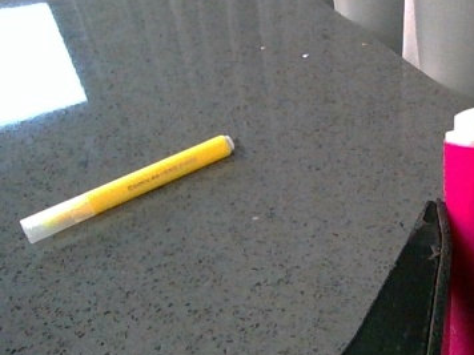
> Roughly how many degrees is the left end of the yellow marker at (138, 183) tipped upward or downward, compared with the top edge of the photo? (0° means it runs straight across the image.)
24 degrees down.
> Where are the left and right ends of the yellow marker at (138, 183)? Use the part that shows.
(25, 233) and (232, 141)
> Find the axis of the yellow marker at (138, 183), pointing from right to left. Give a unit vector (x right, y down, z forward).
[-0.88, 0.43, -0.23]
